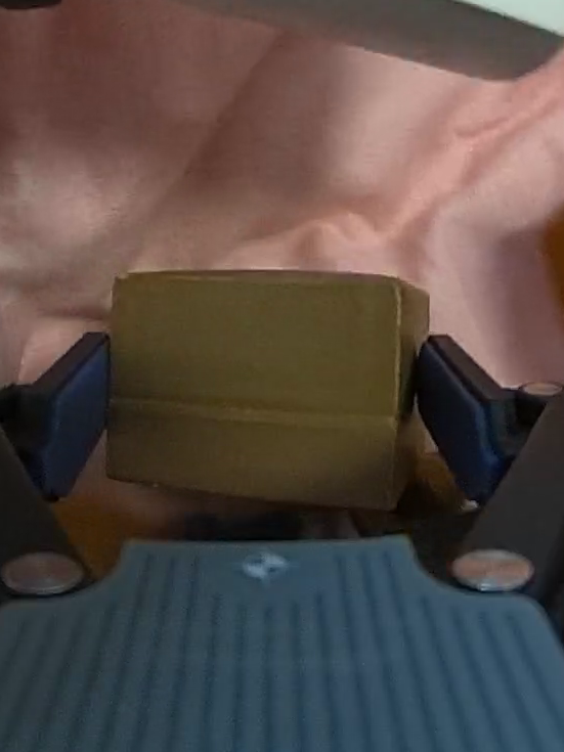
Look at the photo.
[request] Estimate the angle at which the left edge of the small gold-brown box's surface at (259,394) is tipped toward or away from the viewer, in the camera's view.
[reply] Away by 15 deg.
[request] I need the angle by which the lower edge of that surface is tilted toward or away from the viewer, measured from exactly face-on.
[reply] Away by 6 deg.
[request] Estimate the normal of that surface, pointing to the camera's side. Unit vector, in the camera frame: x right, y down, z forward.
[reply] [-0.22, 0.09, -0.97]
